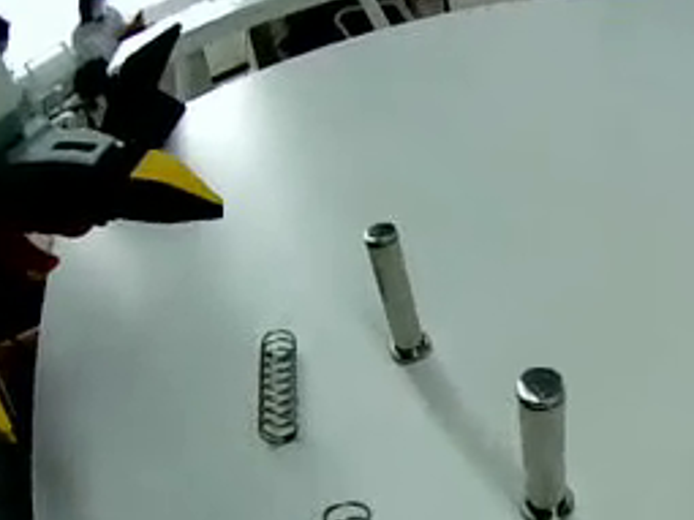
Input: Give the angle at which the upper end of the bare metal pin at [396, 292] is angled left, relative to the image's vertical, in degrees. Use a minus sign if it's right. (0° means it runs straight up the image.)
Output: 15
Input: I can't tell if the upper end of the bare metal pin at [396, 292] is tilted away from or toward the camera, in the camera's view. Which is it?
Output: toward
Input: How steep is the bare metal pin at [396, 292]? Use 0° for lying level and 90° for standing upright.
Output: 89 deg
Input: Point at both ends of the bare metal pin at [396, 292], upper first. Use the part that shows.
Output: [378, 223] and [414, 361]
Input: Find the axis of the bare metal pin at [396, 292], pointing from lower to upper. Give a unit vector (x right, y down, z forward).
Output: (-0.27, -0.79, -0.55)
